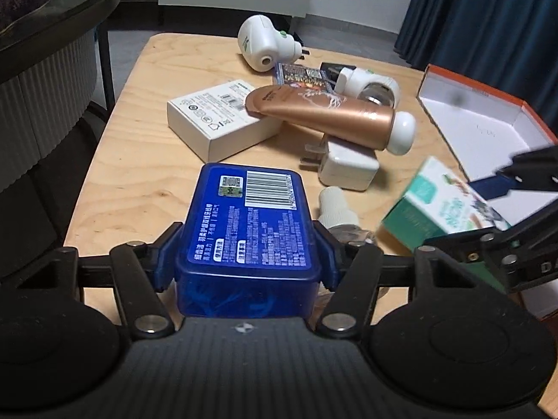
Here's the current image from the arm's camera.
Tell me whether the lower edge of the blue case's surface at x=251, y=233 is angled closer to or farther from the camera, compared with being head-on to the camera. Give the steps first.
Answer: Normal (right, down, forward): [0.13, -0.79, -0.60]
Result: closer
